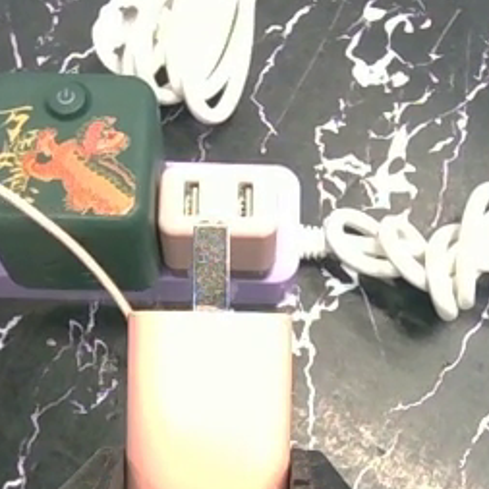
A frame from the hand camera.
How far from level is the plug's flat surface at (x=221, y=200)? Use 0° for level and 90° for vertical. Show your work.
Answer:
Normal (right, down, forward): (0.06, -0.37, -0.93)
Up: (0.02, -0.33, -0.95)
Result: 4 deg.
